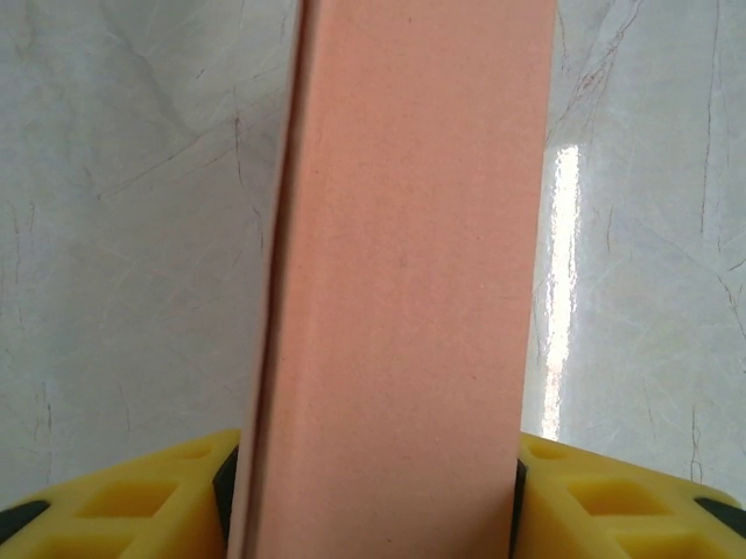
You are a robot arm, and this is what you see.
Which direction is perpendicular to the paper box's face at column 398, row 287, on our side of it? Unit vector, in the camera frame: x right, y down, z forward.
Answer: (0.17, -0.04, -0.98)
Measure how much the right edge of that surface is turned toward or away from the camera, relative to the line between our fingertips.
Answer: 9 degrees away.
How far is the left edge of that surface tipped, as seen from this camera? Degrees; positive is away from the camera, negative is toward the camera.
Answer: -13
